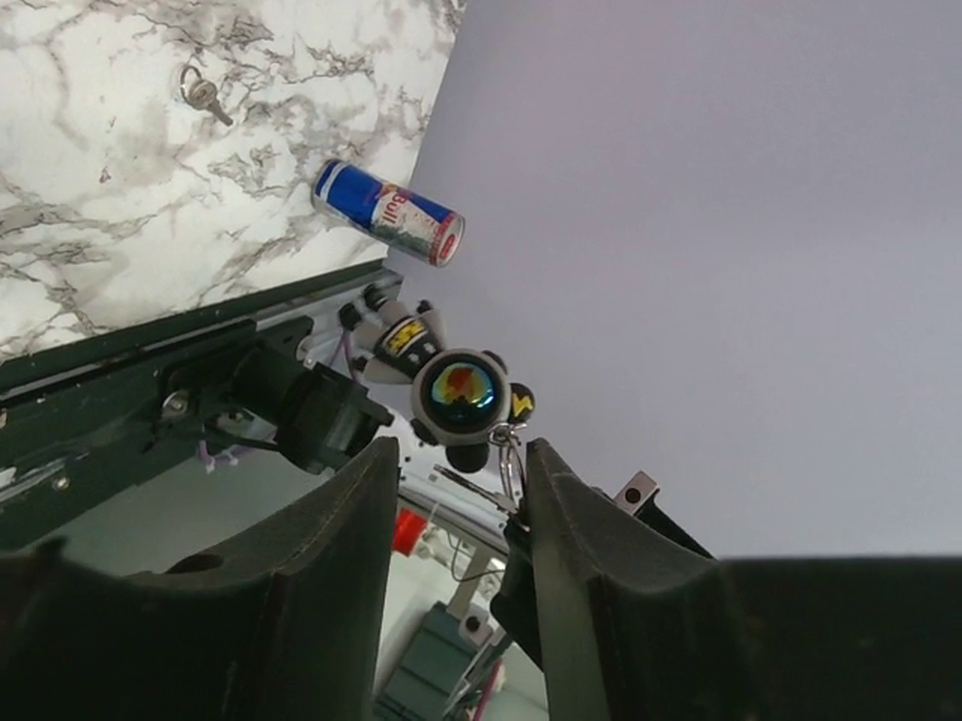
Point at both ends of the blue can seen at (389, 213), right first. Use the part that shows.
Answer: (456, 247) and (317, 177)
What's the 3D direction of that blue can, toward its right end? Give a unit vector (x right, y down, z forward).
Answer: x=0.87, y=0.47, z=-0.16
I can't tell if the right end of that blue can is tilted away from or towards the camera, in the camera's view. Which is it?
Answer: towards
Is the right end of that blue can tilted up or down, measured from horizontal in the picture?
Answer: down
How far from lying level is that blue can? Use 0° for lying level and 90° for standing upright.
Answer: 88 degrees
